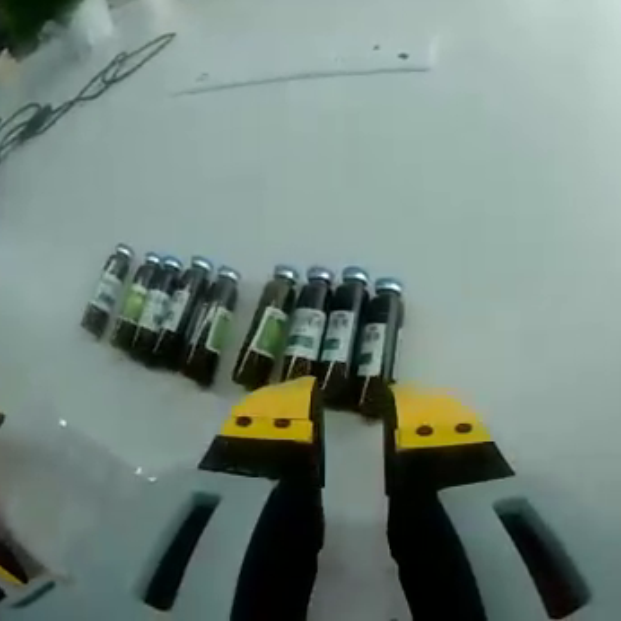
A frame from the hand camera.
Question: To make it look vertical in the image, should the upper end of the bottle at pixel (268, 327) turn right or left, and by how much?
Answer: Turn it left by 18 degrees

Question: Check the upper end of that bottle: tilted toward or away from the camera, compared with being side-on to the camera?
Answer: Away

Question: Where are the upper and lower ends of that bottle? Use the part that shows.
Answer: (288, 266) and (248, 388)

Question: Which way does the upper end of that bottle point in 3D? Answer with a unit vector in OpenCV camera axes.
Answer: (0.28, -0.92, 0.28)

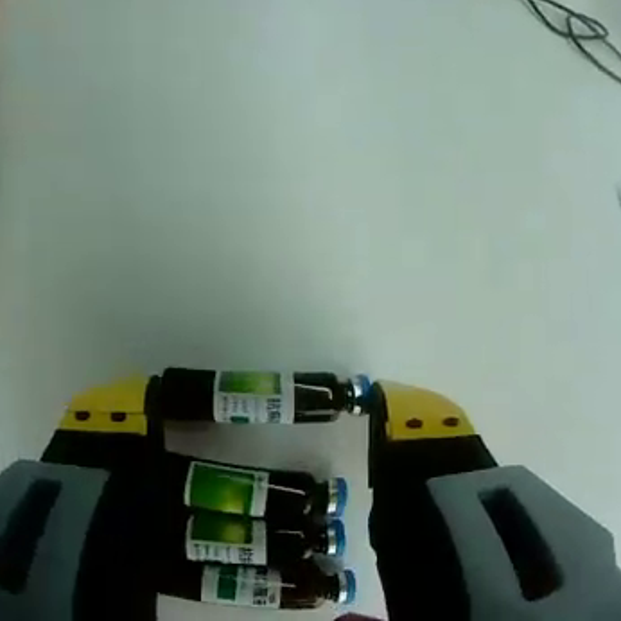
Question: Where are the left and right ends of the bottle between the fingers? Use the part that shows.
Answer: (161, 394) and (369, 394)

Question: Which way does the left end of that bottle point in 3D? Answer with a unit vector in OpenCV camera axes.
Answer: (-1.00, 0.02, -0.10)

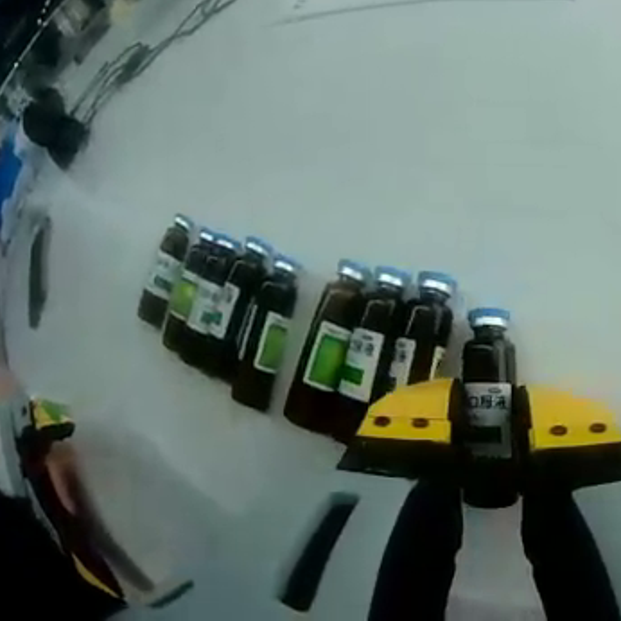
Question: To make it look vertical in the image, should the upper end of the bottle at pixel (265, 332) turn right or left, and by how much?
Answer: Turn it left by 16 degrees

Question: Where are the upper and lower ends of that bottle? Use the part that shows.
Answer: (289, 259) and (247, 405)

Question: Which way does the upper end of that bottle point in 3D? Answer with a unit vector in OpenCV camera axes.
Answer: (0.32, -0.94, 0.07)

